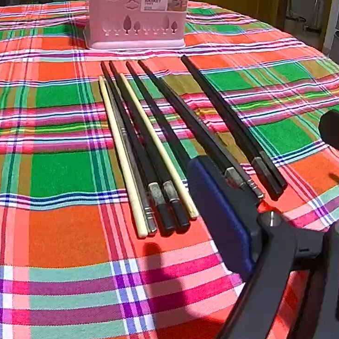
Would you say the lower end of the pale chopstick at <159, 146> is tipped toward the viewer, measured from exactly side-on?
yes
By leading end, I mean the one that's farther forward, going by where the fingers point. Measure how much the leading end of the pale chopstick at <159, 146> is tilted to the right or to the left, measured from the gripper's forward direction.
left by 6 degrees
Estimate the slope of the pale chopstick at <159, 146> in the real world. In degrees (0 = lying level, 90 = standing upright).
0 degrees
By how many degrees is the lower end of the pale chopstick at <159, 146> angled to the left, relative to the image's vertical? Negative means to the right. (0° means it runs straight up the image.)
-27
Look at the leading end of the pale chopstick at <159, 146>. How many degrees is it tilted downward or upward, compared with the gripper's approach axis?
up by 12 degrees
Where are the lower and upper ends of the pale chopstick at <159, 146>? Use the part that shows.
<195, 219> and <121, 73>
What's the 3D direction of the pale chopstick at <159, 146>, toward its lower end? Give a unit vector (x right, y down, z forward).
(0.35, 0.70, -0.62)
